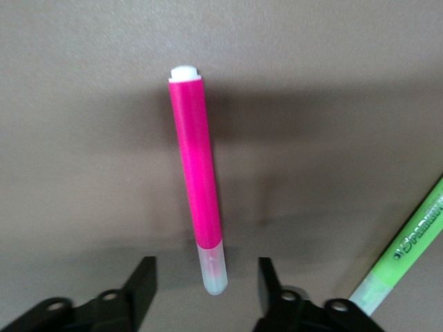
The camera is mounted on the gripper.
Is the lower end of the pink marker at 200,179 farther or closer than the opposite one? Farther
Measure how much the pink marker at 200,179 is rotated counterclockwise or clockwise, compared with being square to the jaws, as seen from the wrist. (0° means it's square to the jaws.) CCW by 5 deg
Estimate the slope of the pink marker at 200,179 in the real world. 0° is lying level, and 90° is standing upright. 1 deg
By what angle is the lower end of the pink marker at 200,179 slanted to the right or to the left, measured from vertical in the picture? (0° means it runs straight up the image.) Right by 9 deg
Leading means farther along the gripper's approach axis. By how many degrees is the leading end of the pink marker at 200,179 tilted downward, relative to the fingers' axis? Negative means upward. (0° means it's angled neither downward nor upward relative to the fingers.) 70
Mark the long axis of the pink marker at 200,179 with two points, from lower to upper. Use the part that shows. 217,294 and 182,65
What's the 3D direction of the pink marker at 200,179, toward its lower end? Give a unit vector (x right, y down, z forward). (0.10, 0.91, 0.40)
